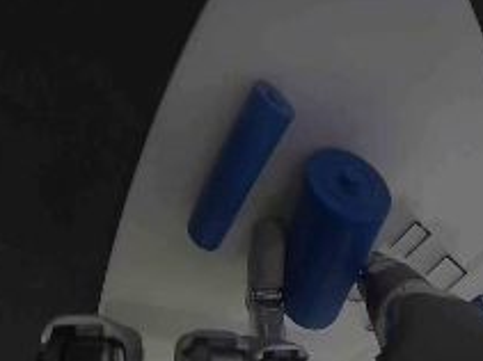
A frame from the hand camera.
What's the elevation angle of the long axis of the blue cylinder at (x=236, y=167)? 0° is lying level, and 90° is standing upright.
1°

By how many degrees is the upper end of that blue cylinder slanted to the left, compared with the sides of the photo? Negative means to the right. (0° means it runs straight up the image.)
-28

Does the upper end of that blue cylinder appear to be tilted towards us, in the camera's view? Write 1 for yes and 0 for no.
1

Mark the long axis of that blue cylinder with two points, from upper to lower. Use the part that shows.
(x=278, y=92) and (x=198, y=244)

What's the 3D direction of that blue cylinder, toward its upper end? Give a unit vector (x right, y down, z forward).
x=0.48, y=-0.73, z=-0.48

